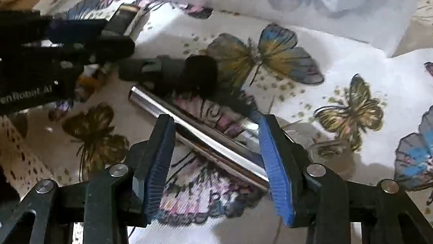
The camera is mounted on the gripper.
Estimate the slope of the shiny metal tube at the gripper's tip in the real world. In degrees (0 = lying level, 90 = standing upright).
2°

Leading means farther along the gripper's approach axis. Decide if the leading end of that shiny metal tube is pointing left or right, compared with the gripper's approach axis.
left

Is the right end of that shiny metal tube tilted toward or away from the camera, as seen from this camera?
toward

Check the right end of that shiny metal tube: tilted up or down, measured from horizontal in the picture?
down

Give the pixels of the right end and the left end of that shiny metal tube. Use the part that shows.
column 271, row 183 and column 133, row 86

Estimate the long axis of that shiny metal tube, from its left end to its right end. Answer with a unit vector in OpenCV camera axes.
[0.79, 0.52, -0.32]

